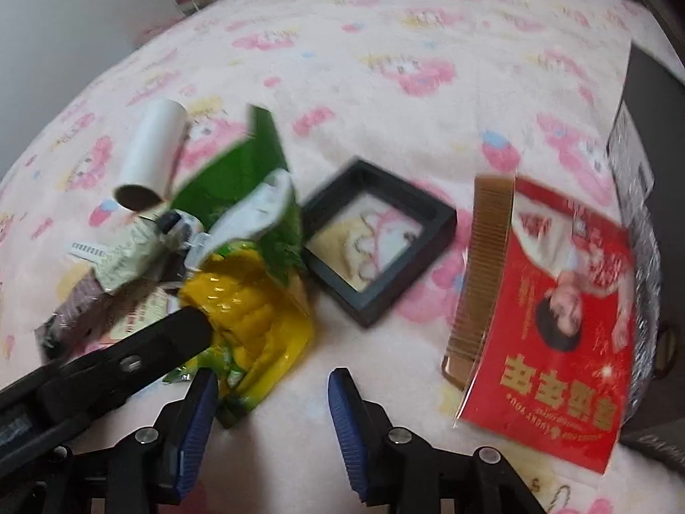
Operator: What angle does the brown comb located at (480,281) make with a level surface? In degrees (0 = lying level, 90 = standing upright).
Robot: 1°.
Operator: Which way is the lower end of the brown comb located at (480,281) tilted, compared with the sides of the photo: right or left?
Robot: Left.
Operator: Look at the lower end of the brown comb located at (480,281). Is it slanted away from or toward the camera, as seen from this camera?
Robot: Toward the camera.
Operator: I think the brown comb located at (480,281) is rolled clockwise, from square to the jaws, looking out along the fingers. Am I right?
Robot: Yep.
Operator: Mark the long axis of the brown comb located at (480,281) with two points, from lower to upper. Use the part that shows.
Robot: (451,386) and (494,173)
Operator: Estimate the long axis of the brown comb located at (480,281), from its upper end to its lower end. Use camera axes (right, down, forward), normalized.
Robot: [-0.38, 0.82, -0.44]
